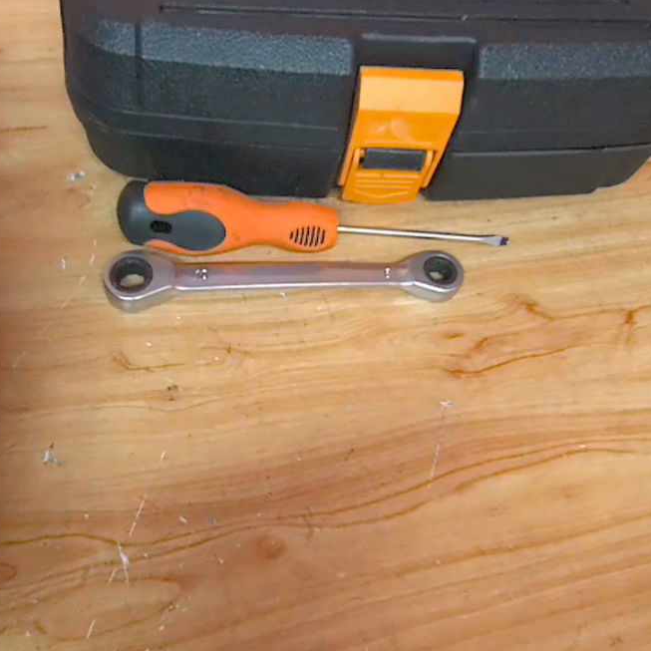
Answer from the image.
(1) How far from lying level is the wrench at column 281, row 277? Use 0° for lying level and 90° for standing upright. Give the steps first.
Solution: Ends: right column 463, row 275; left column 103, row 279
Axis, left to right (right, down, forward): (0.98, -0.01, 0.20)
Up: (0.15, -0.57, -0.81)
Result: 1 degree
